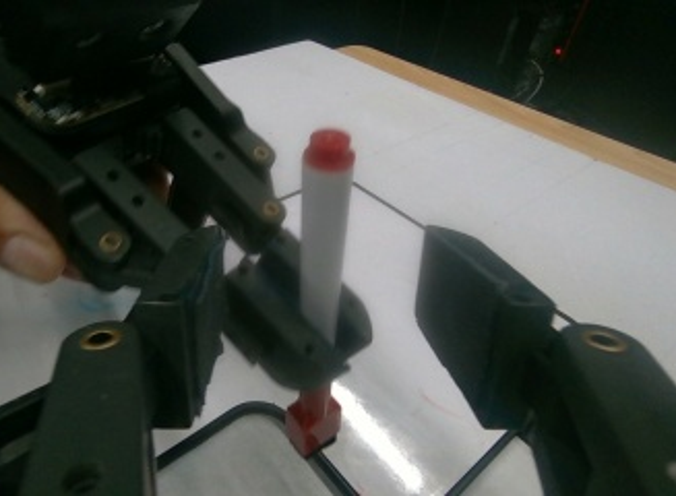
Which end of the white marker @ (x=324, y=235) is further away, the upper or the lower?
The lower end.
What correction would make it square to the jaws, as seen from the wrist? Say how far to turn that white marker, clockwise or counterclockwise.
0°.
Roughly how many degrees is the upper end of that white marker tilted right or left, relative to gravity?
Left by 1°.
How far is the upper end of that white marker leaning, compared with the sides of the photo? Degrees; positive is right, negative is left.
4
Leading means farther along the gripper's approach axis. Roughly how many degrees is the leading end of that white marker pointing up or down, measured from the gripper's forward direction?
Down by 72°.
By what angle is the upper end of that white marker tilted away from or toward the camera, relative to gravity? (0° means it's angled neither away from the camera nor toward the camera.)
Away from the camera by 5°.
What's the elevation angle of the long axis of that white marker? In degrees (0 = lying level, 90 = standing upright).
85°.
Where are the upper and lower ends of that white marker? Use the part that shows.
(x=332, y=129) and (x=315, y=340)
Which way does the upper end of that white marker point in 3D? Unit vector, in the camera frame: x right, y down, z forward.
x=0.08, y=-0.81, z=-0.58
